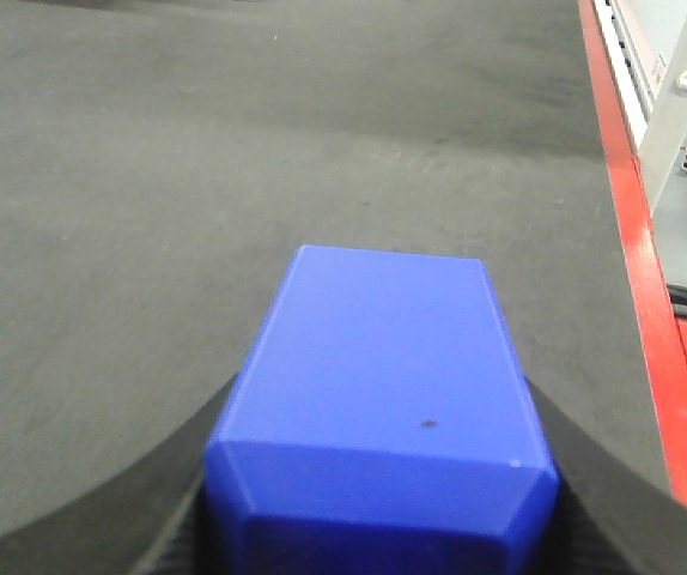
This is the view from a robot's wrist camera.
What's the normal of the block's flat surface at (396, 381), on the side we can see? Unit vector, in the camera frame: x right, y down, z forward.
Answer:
[0.04, -0.89, -0.45]
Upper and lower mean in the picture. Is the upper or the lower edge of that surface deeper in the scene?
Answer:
the upper edge
